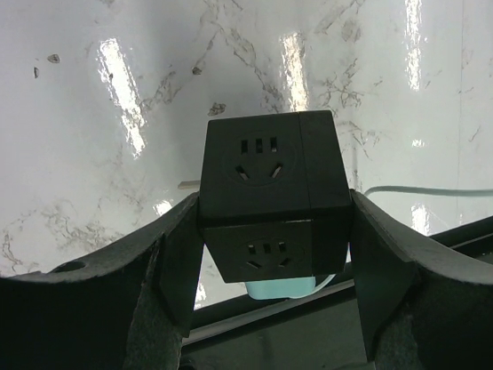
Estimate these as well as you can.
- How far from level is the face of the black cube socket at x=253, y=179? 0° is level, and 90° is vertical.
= 63°
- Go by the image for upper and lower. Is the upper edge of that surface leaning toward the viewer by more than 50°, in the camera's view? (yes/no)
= No
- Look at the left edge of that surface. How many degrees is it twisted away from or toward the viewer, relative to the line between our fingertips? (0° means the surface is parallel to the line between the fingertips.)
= Away from the viewer by 2°
